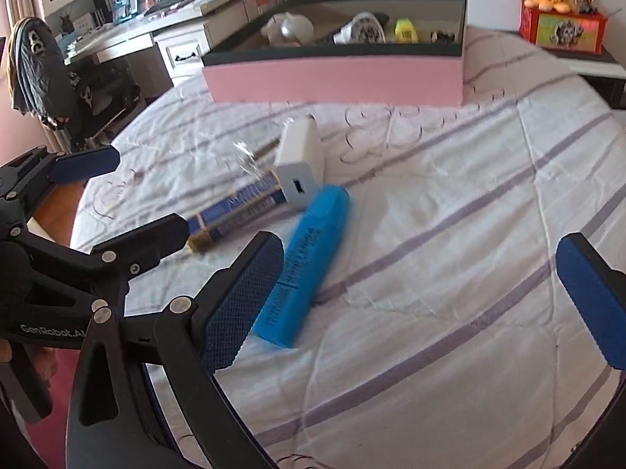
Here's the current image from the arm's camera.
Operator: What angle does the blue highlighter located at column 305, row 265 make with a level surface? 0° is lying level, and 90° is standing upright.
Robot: 2°.
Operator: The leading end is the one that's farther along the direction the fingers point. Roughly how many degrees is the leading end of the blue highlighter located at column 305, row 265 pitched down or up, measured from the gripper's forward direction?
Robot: 25° up.
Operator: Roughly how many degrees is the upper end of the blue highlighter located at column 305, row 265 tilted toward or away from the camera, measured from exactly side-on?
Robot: 24° away.
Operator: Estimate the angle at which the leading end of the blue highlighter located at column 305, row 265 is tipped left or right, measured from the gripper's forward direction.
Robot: 9° right.
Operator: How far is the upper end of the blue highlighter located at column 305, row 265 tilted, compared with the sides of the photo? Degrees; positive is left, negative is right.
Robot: -21
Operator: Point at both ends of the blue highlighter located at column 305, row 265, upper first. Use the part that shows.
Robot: column 337, row 185 and column 276, row 344
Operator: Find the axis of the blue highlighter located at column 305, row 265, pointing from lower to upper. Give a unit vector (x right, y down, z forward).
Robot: x=0.34, y=-0.81, z=0.47
